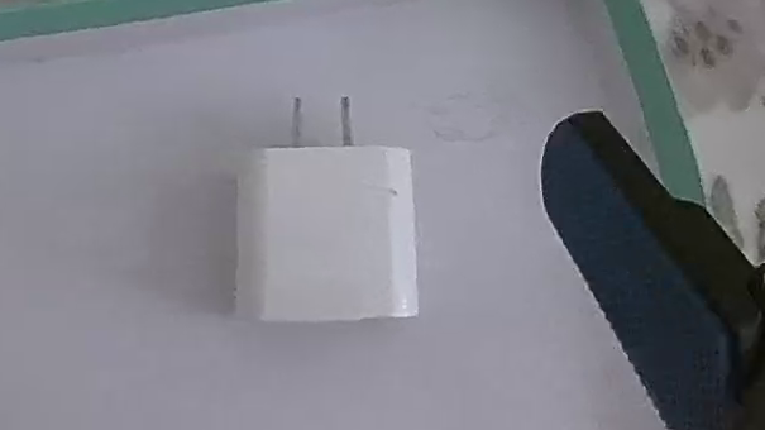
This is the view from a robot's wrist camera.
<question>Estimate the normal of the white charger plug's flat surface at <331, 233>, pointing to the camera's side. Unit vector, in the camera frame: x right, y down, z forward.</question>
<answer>[0.16, -0.13, -0.98]</answer>
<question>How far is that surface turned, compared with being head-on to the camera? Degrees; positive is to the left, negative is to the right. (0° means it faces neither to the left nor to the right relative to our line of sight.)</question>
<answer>-6</answer>
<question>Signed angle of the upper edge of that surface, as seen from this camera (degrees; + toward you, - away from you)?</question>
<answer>-6</answer>
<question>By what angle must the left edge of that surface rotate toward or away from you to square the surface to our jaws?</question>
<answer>turn it 3° toward me</answer>
